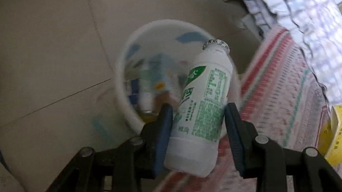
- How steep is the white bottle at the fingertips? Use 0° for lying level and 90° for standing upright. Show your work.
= Ends: upper (217, 39); lower (186, 173)
Axis, lower to upper (right, down, forward): (0.29, -0.89, 0.35)
Up: (0.41, -0.21, -0.89)
Result: 0°.
